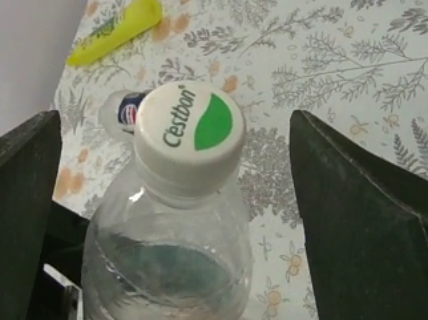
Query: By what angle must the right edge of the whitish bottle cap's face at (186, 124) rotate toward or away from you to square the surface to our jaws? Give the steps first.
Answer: Normal (right, down, forward): (0.09, -0.52, -0.85)
Line between the fingertips: (1.00, 0.00, 0.06)
Result: turn it 2° toward me
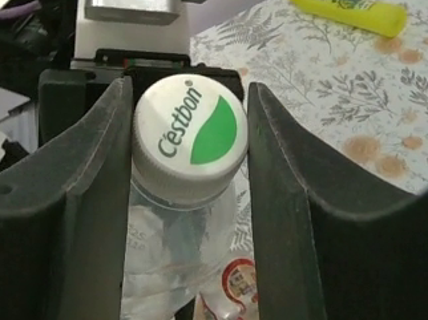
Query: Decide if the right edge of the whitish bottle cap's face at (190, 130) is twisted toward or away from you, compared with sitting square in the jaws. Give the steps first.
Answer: Normal (right, down, forward): (0.18, -0.38, -0.91)
Line between the fingertips: (1.00, 0.00, 0.02)
Result: away from me
